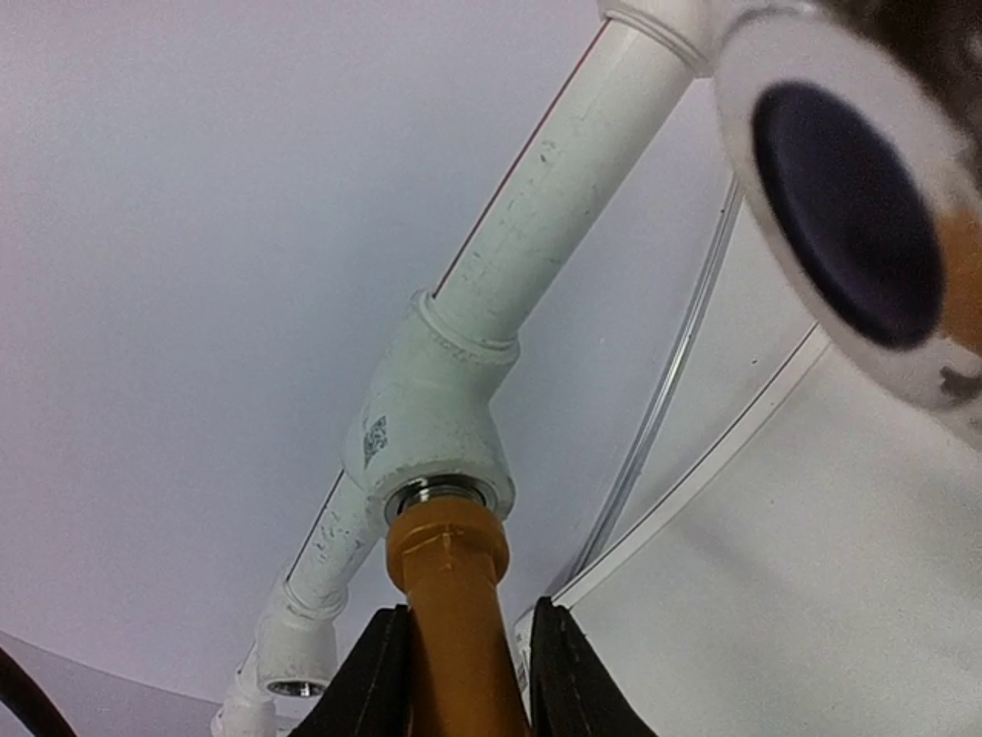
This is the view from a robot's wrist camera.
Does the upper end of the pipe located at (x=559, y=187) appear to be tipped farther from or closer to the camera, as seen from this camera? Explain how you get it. Ends: upper (x=659, y=42); lower (x=462, y=334)
Axis, lower to upper (right, down, forward): [0.51, -0.71, -0.48]
Result: Closer to the camera.
